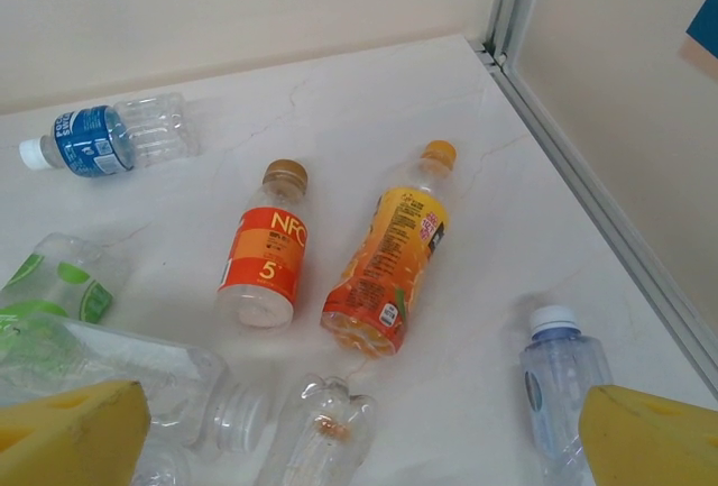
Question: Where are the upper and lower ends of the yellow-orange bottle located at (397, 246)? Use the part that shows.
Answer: (442, 140) and (353, 350)

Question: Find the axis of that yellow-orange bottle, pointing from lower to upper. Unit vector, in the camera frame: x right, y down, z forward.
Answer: [0.37, -0.76, 0.54]

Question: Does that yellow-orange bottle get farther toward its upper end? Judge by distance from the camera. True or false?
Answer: True.

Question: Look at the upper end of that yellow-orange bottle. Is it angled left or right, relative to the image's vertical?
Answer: Right.

